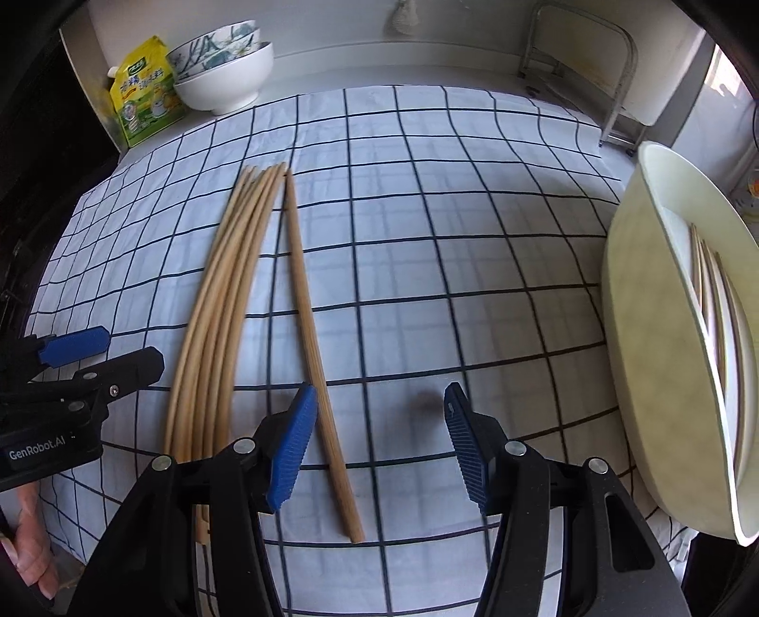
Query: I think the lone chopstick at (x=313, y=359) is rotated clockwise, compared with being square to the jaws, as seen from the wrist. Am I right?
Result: Nope
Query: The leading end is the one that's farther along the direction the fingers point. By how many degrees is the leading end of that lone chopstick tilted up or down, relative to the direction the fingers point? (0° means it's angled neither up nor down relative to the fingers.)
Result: 52 deg up
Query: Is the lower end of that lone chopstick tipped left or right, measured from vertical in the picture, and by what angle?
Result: 11 deg right
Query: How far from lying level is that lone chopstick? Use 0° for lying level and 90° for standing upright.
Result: 0 deg
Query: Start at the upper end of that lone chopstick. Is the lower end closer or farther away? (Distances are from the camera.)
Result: Closer
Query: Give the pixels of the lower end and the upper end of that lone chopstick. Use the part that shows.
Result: (x=359, y=542) and (x=288, y=170)
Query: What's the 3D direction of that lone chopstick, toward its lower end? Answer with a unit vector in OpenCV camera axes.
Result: x=0.25, y=0.87, z=-0.43
